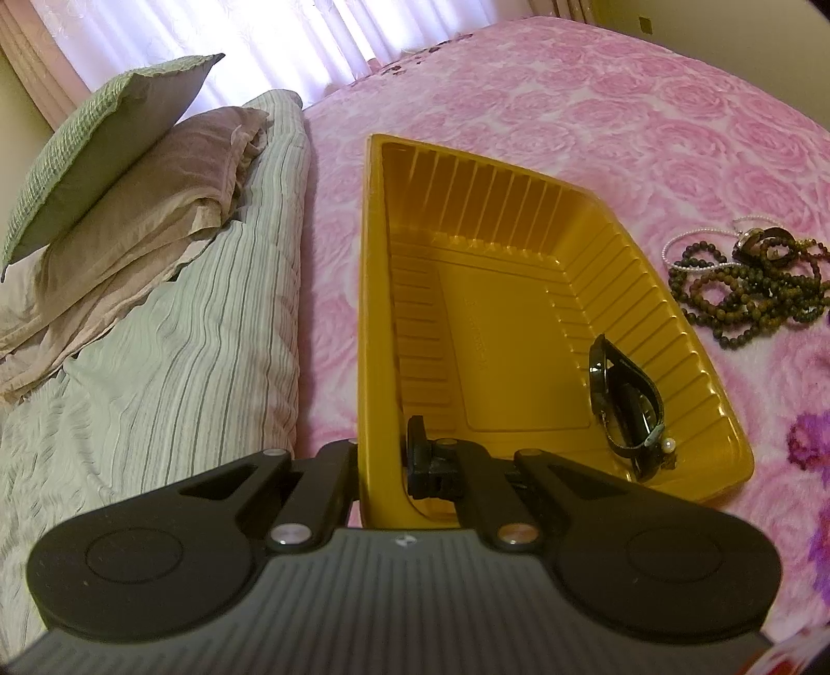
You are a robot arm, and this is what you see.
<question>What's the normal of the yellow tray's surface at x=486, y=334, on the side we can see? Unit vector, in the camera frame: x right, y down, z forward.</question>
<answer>[0.25, -0.62, -0.75]</answer>
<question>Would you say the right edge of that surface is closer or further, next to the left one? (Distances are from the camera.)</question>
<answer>Further.</answer>
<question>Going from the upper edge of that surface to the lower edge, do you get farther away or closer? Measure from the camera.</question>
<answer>Closer.</answer>
